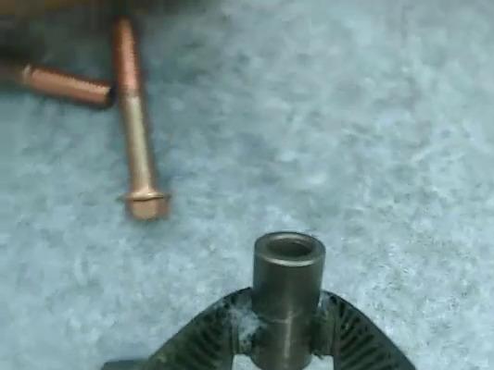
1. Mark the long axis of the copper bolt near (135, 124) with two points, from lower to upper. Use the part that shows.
(148, 219) and (121, 17)
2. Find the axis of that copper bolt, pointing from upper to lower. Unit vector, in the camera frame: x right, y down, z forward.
[0.11, 0.99, -0.05]
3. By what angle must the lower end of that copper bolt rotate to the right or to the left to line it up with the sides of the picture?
Turn it 8° to the left.
